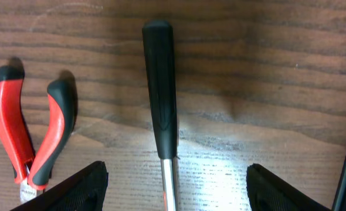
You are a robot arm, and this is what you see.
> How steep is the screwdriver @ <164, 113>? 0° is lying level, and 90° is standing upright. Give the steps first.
Ends: upper <156, 20>; lower <172, 210>
Axis, lower to upper (right, down, forward): x=-0.06, y=-0.96, z=-0.29
Up: x=-0.10, y=0.24, z=-0.96
Result: 3°
